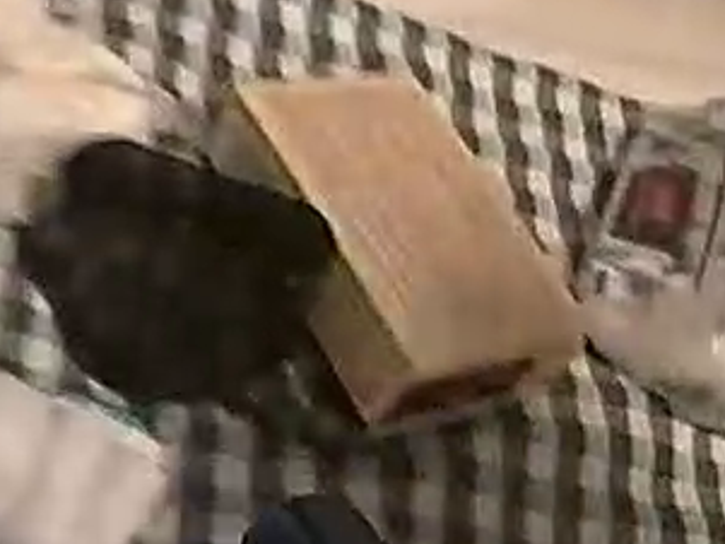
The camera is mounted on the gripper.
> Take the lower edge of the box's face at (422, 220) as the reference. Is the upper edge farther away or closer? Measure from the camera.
farther away
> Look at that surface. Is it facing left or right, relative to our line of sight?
right
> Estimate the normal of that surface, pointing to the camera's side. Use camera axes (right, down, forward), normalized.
[0.46, -0.64, -0.62]
